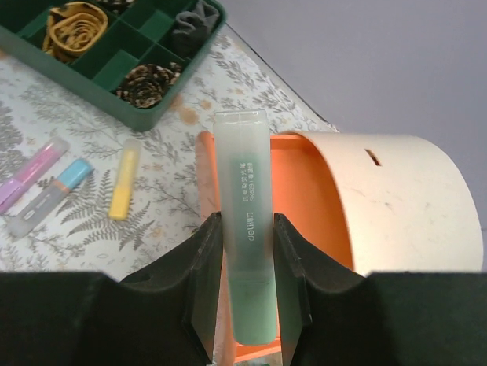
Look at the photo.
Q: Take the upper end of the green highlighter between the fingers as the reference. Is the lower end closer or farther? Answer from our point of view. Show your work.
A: Ends: lower <256, 344>; upper <239, 110>
Axis, upper to lower (right, down, forward): [0.07, 0.98, 0.19]
Result: farther
